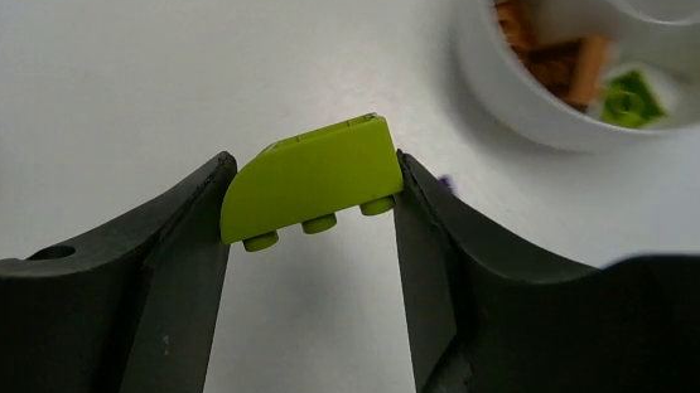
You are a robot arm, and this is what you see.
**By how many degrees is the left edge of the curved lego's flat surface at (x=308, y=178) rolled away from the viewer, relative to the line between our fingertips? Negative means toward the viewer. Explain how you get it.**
Normal (right, down, forward): x=0.01, y=0.18, z=-0.98
Line between the fingertips: x=1.00, y=0.01, z=0.03
Result: 1

